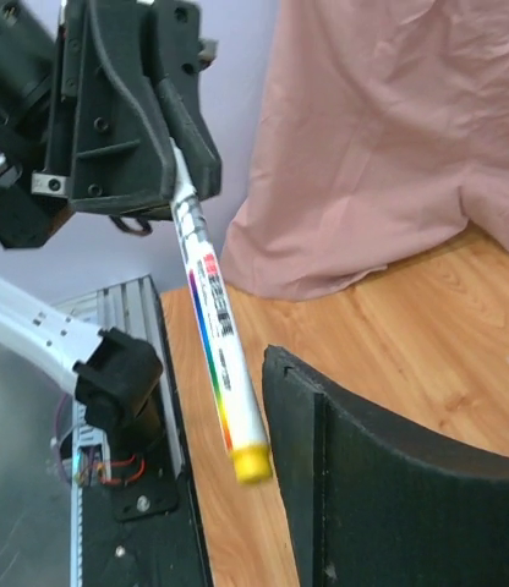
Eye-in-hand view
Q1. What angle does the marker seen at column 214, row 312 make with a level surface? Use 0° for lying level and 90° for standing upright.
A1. 11°

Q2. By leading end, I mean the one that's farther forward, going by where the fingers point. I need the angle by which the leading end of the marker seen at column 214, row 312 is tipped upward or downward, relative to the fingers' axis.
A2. 1° down

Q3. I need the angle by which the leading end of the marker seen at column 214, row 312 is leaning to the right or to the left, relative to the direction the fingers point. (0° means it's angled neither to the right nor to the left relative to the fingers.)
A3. 7° left

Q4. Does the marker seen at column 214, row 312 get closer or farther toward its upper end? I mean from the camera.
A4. Farther

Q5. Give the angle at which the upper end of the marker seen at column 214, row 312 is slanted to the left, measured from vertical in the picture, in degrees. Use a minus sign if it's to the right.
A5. 14

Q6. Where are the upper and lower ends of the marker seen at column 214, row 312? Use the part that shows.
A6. column 171, row 149 and column 257, row 482

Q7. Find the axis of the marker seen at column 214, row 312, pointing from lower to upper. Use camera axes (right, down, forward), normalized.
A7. [-0.24, -0.75, 0.62]

